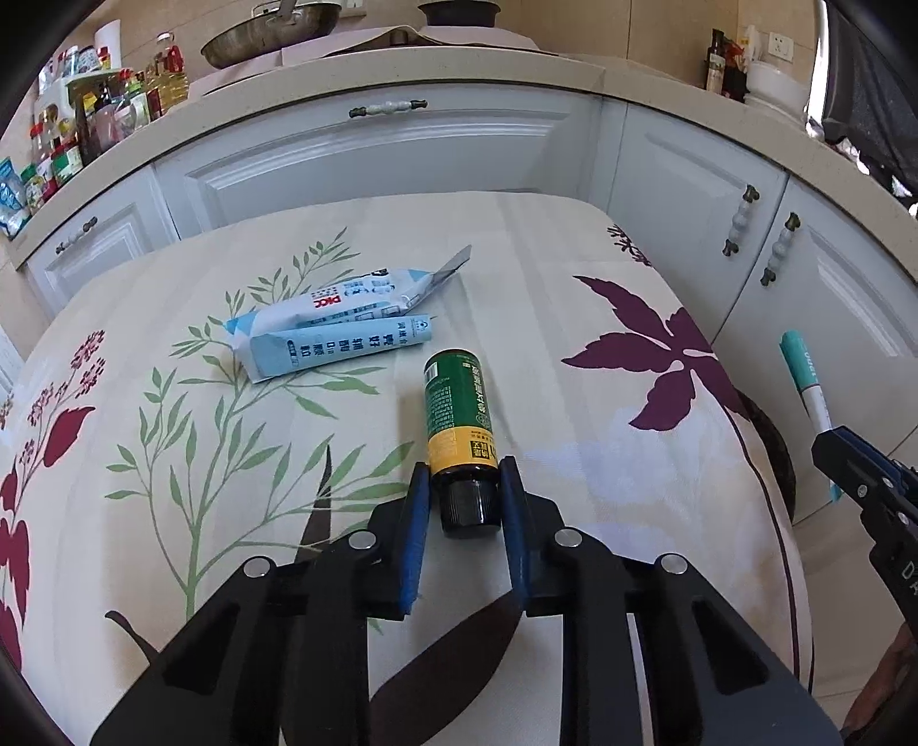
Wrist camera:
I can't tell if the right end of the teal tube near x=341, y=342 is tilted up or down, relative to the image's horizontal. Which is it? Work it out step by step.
Ends: right x=430, y=325; left x=252, y=362
Result: Up.

